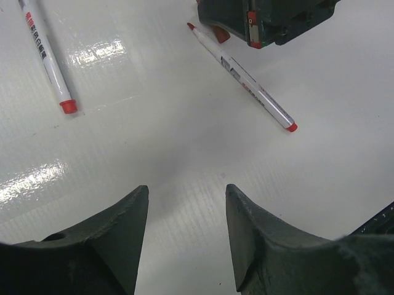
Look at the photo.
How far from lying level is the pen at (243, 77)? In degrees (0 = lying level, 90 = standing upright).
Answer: 1°
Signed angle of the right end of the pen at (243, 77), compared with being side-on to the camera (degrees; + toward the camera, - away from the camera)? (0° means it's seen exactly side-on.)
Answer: -10
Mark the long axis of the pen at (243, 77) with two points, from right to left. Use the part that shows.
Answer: (295, 130) and (187, 23)
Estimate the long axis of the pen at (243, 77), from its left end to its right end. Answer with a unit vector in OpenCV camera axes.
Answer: x=0.75, y=0.63, z=0.21
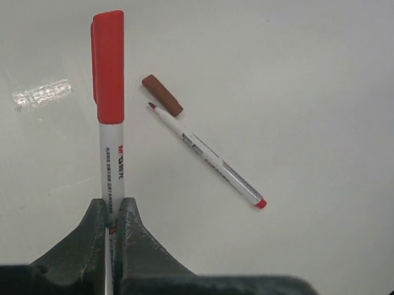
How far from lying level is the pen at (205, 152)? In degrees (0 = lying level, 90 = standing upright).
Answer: 1°
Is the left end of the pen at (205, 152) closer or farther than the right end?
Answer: closer
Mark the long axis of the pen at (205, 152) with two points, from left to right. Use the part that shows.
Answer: (149, 102) and (264, 206)
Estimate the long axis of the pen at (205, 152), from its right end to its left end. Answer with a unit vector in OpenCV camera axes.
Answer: x=-0.72, y=-0.66, z=-0.21
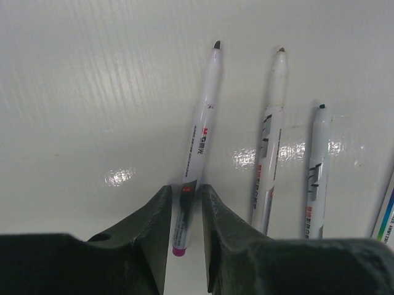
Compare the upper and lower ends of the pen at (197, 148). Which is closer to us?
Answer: upper
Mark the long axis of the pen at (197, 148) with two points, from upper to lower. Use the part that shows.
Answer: (219, 40) and (176, 255)
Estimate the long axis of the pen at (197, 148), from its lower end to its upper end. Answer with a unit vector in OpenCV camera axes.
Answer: x=0.18, y=-0.94, z=-0.28
